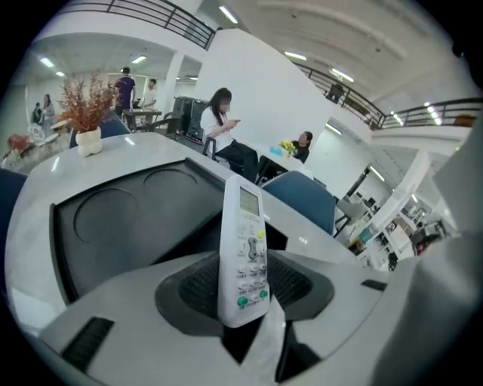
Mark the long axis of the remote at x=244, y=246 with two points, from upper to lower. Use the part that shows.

x=244, y=175 and x=244, y=327

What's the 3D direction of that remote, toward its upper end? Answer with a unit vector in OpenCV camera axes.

[0.01, -0.88, 0.47]

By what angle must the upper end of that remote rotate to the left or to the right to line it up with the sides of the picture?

0 degrees

